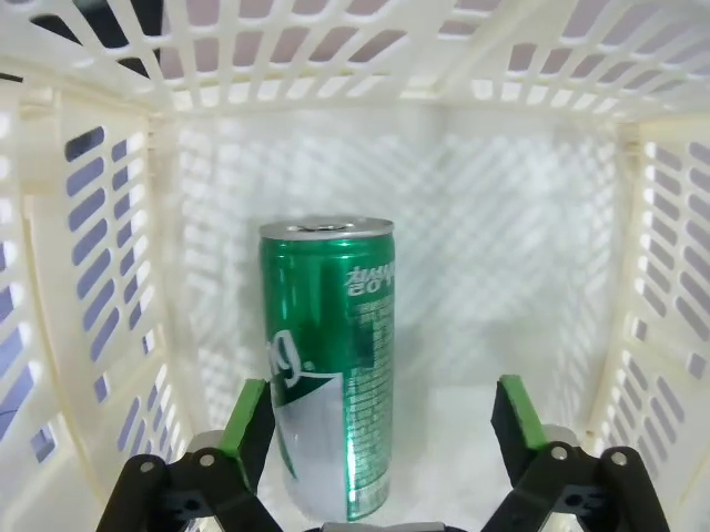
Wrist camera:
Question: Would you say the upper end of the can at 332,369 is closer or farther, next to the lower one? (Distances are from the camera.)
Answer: Closer

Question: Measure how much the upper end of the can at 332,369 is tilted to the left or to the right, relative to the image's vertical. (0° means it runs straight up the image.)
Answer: 1 degree to the left

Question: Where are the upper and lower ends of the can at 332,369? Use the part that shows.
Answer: 330,215 and 336,522

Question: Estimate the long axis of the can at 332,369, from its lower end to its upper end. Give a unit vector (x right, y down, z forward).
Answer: (0.00, -0.98, -0.21)

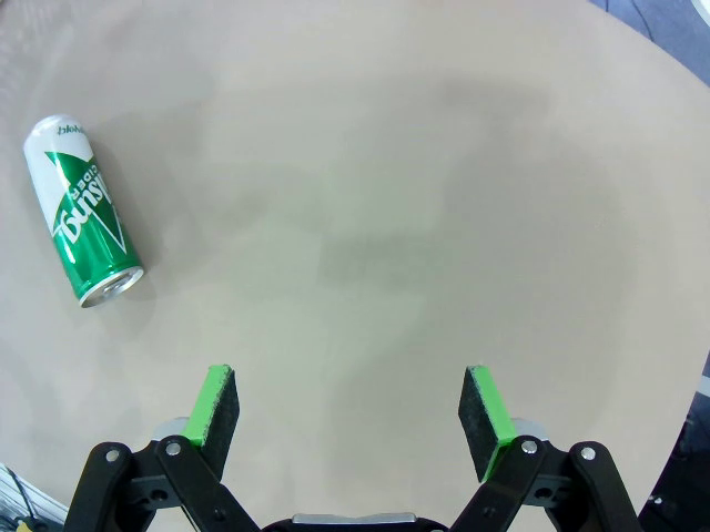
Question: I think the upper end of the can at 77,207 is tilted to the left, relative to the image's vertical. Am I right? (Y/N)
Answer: Y

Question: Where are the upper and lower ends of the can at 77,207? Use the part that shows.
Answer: 46,117 and 117,294

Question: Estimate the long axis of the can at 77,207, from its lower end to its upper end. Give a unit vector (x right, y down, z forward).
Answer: (-0.49, -0.87, -0.07)

